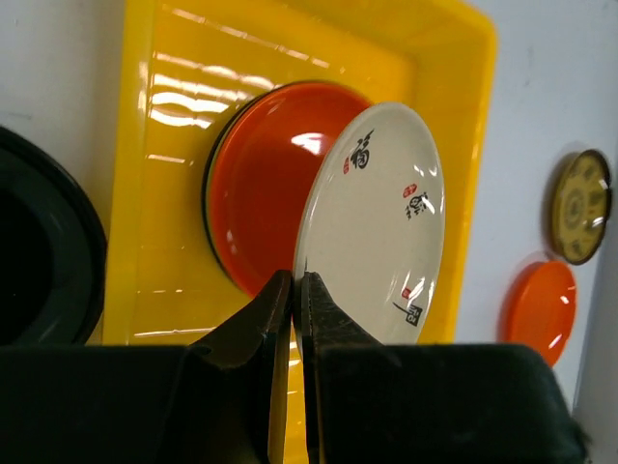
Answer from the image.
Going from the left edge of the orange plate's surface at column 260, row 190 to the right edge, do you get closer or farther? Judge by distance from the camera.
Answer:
Farther.
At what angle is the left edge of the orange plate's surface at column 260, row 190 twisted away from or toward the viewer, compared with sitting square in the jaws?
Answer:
38° toward the viewer.
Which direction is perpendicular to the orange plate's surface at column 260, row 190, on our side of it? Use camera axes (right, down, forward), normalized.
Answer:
[0.61, 0.15, -0.78]
